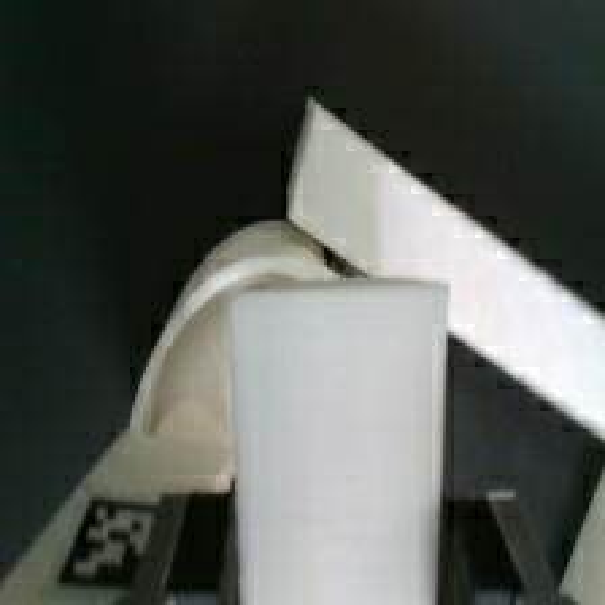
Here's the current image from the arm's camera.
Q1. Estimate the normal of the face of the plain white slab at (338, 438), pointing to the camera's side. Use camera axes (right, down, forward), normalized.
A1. [-0.02, 0.13, -0.99]

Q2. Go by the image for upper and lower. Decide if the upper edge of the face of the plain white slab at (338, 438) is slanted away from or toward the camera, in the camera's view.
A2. toward

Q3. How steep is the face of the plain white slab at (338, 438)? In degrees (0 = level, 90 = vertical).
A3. 11 degrees

